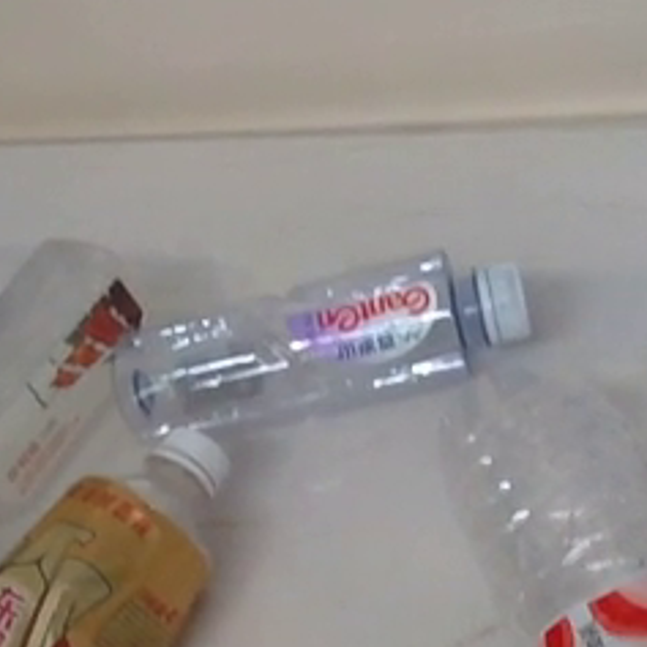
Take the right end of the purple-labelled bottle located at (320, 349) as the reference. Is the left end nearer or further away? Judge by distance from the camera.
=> Further away
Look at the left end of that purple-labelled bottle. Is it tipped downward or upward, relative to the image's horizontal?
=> Downward
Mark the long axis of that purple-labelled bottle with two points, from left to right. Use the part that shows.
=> (119, 397) and (526, 300)
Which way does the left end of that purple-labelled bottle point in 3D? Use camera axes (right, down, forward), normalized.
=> [-0.95, 0.23, 0.24]
